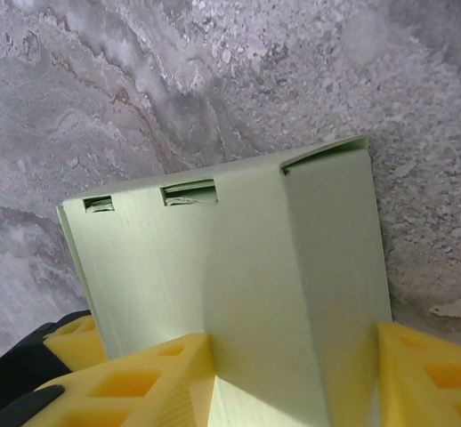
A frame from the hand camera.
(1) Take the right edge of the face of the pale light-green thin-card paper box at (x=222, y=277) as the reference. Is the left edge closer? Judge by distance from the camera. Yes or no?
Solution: no
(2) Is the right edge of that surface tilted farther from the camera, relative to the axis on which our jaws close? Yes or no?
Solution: no
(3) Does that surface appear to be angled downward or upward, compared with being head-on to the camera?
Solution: downward
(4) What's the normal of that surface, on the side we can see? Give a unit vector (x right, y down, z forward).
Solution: (-0.68, 0.26, -0.69)
